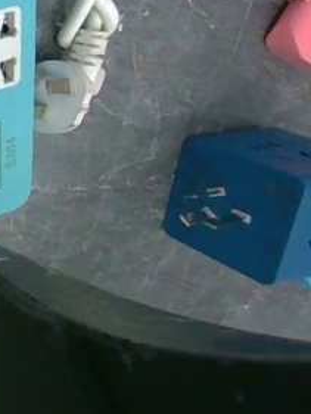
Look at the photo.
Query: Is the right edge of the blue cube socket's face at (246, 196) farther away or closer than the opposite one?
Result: closer
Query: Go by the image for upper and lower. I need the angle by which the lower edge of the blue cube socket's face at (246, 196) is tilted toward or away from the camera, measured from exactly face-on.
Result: away from the camera by 9°
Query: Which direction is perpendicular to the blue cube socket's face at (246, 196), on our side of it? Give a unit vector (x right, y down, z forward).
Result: x=-0.66, y=0.13, z=-0.74
